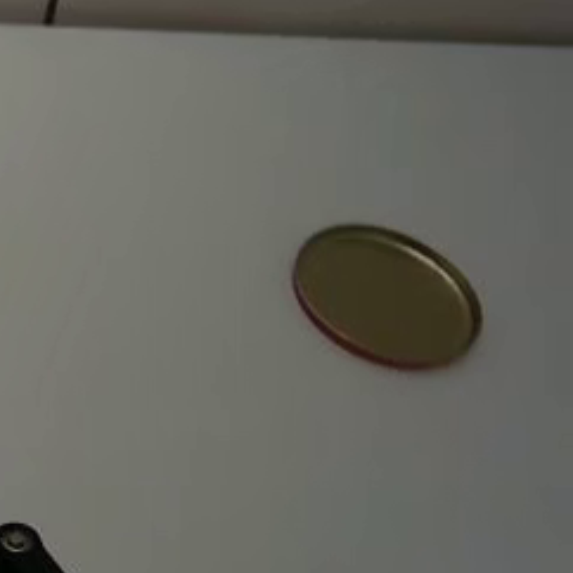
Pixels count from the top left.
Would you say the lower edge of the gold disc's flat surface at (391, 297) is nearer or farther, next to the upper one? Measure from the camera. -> Nearer
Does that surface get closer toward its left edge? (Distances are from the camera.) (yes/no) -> Yes
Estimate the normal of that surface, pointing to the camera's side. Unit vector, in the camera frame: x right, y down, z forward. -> (0.36, -0.57, -0.74)
